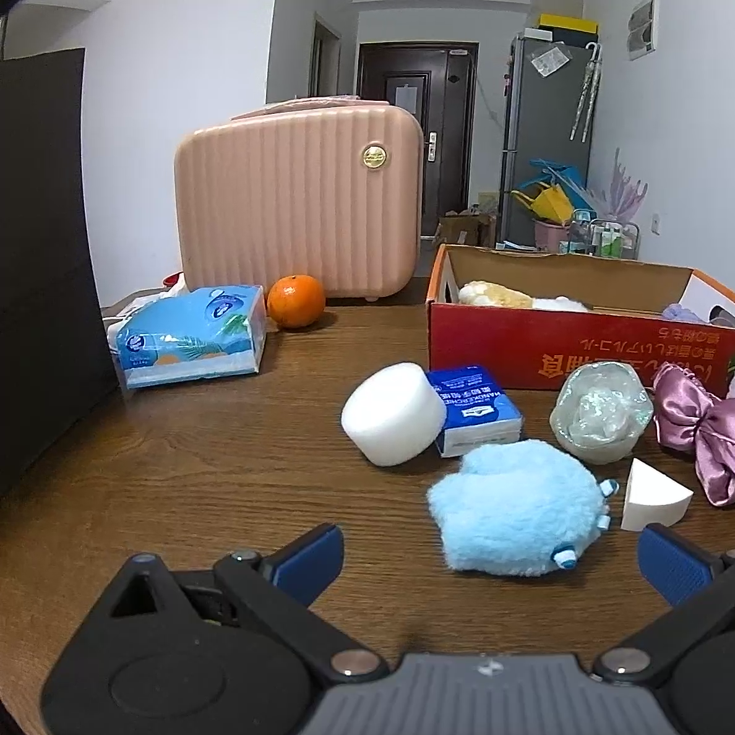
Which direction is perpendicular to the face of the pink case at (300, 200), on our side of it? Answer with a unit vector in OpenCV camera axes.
x=-0.13, y=0.44, z=-0.89
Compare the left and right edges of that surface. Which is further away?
the left edge
